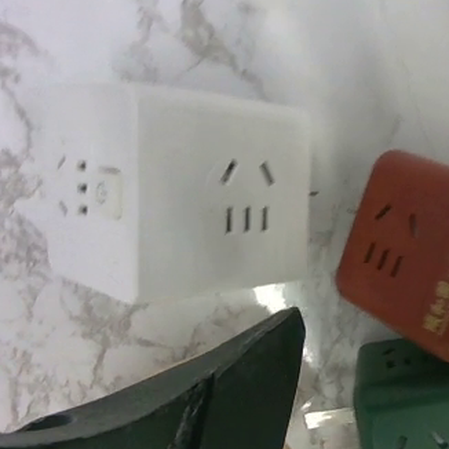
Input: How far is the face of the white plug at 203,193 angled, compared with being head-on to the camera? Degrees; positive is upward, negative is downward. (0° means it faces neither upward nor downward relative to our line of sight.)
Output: -8
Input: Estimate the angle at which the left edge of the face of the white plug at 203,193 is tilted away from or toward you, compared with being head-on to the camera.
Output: 30 degrees toward
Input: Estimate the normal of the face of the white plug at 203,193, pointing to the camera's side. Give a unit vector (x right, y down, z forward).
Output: (0.52, 0.16, -0.84)
